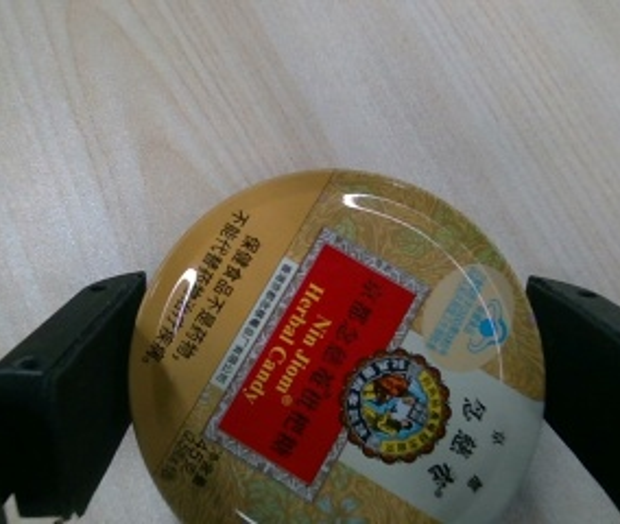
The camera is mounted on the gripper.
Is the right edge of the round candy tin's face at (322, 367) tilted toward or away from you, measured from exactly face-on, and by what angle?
away by 3 degrees
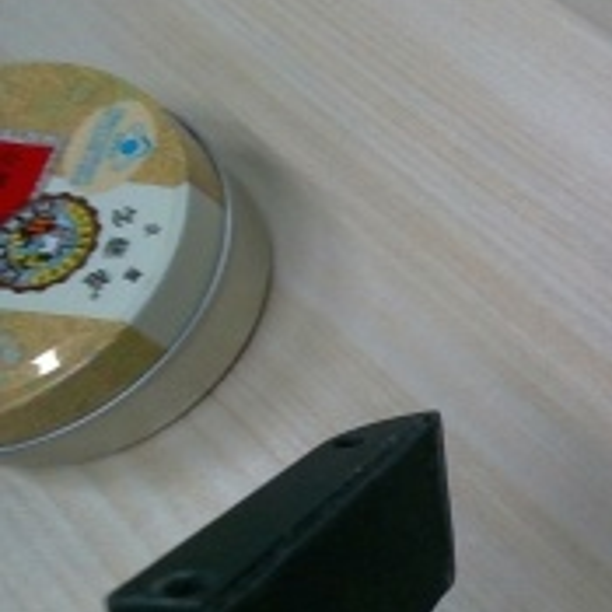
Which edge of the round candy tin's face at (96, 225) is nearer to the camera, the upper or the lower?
lower
